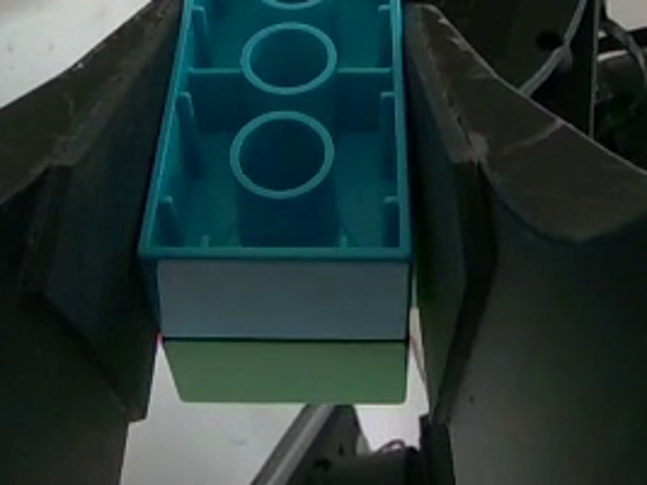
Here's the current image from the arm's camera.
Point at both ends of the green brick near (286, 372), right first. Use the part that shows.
(408, 371) and (163, 372)
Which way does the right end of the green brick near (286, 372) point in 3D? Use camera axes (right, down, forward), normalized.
x=1.00, y=0.00, z=-0.05
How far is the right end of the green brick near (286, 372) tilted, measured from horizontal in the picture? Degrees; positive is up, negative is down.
0
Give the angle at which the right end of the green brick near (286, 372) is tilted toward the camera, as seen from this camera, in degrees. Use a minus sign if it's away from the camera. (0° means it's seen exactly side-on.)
5
